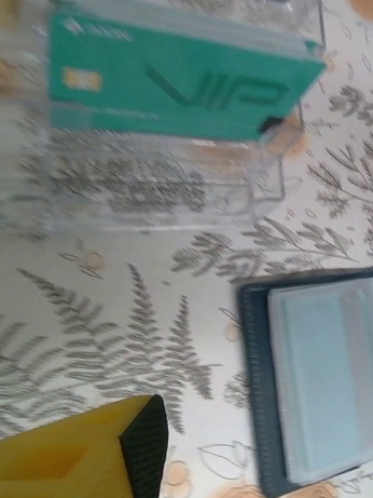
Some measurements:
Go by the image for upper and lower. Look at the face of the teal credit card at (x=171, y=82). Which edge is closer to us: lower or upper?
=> upper
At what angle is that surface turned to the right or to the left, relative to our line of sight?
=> 11 degrees right
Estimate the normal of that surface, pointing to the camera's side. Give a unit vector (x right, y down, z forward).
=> x=0.17, y=0.91, z=-0.38
